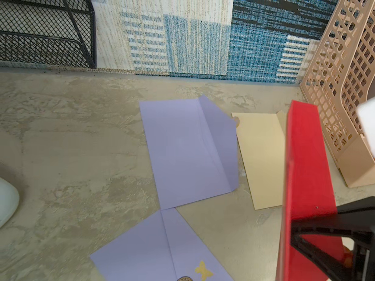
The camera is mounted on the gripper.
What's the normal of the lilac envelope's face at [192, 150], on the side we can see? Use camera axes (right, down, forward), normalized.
(-0.04, -0.63, -0.77)

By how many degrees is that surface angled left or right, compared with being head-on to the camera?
Left by 2 deg

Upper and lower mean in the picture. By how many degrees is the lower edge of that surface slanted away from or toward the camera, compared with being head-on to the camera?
Toward by 37 deg

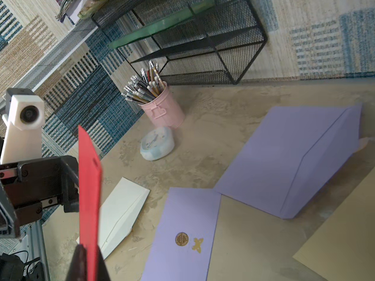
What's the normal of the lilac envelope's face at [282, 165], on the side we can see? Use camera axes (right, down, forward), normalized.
(-0.40, -0.68, -0.61)

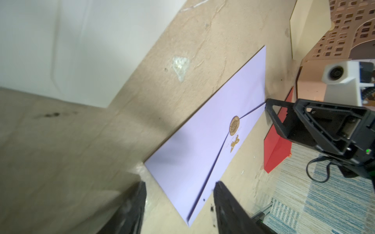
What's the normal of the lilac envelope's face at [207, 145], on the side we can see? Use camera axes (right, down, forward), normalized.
(0.69, 0.23, -0.69)

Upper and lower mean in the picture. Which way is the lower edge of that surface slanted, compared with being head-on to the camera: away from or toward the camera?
Away

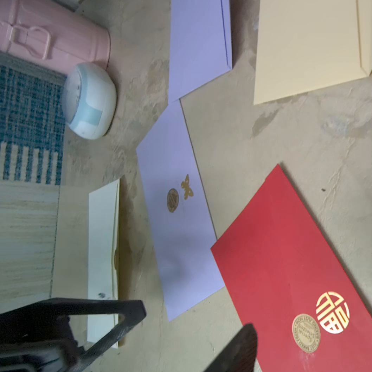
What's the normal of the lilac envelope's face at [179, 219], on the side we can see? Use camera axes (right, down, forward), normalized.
(-0.87, -0.11, -0.48)

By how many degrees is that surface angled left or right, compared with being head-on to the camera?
Left by 62 deg

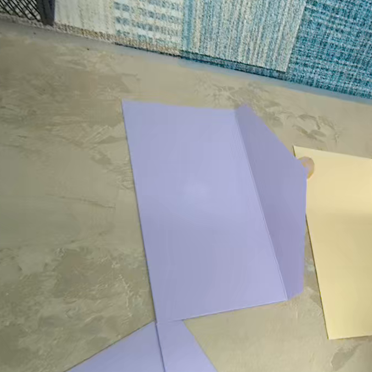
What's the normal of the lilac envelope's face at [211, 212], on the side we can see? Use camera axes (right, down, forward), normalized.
(0.10, -0.61, -0.78)

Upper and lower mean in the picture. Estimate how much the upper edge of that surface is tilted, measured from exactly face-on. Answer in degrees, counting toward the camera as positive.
-35

